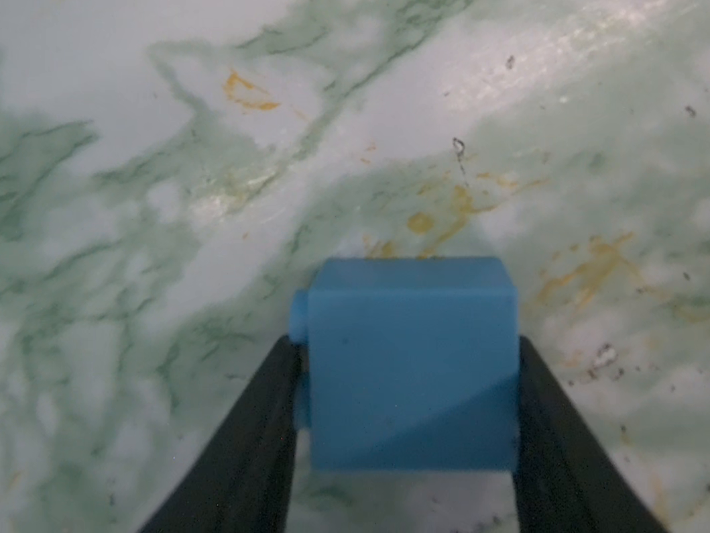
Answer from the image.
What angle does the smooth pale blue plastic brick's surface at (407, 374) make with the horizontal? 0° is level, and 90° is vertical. 1°
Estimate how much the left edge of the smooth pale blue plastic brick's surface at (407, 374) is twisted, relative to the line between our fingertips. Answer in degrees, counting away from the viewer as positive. 0
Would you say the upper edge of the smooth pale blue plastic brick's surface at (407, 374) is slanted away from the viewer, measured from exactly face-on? nope
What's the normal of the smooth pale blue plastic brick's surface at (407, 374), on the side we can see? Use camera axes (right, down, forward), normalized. x=-0.09, y=0.36, z=-0.93
